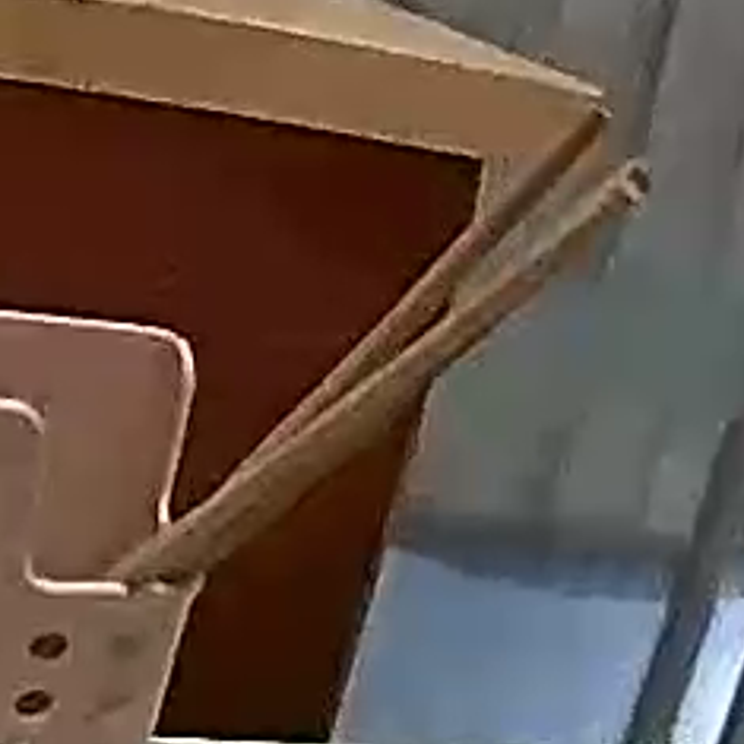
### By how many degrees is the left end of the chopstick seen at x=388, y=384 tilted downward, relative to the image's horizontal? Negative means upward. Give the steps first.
Ends: left x=126, y=592; right x=643, y=171
Result: 39

